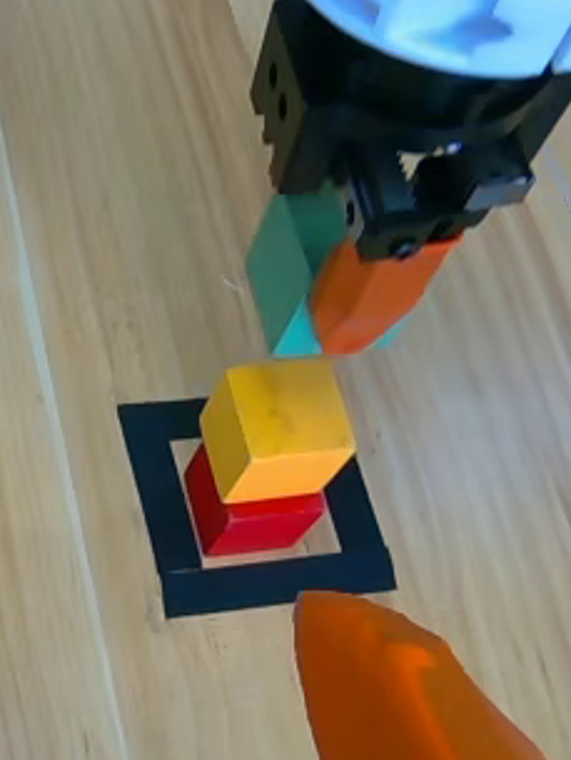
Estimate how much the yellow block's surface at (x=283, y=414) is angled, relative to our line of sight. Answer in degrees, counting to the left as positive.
-20
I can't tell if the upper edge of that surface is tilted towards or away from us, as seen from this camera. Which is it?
away
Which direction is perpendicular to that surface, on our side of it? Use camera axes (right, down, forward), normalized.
[0.30, -0.52, -0.80]
